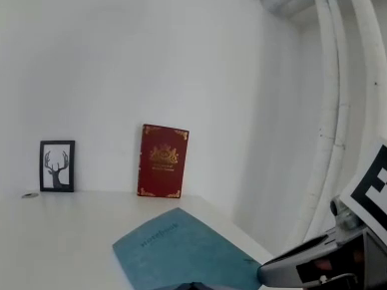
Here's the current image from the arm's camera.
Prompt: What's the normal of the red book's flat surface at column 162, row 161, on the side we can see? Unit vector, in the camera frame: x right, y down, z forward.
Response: (0.28, -0.07, -0.96)

